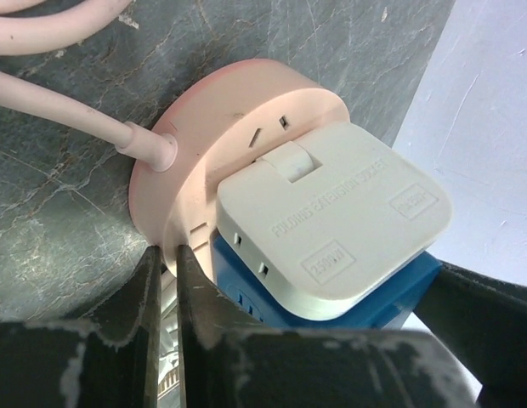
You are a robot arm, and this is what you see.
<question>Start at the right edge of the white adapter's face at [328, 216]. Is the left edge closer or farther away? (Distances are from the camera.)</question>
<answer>closer</answer>
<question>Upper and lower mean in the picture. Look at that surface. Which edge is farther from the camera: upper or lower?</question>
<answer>upper</answer>
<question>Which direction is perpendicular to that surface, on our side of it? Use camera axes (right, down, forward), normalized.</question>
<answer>(0.15, -0.57, -0.81)</answer>
